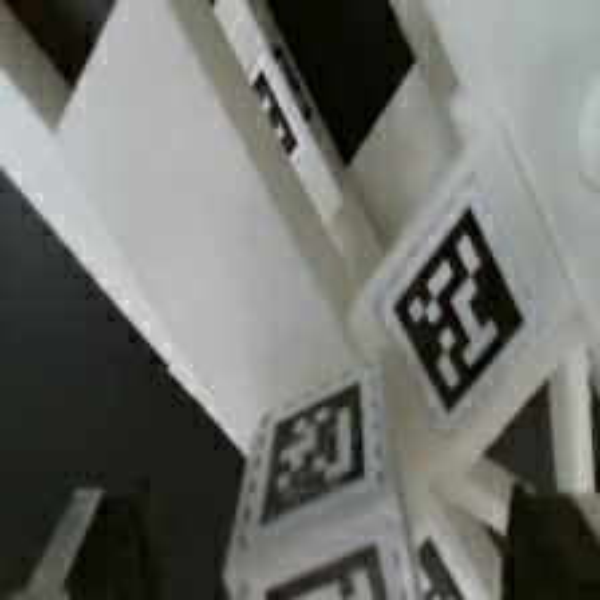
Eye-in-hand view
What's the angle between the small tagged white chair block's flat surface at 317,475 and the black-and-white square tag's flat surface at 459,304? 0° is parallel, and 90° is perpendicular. 89°
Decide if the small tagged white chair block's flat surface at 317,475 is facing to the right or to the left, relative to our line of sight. Left
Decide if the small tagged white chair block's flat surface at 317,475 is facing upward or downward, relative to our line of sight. Up
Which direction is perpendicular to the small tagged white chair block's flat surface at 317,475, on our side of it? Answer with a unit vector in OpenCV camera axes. x=-0.33, y=-0.88, z=-0.34
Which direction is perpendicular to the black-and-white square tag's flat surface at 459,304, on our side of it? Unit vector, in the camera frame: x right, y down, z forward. x=-0.09, y=0.37, z=-0.92
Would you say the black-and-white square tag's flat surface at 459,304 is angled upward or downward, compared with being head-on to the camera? Down
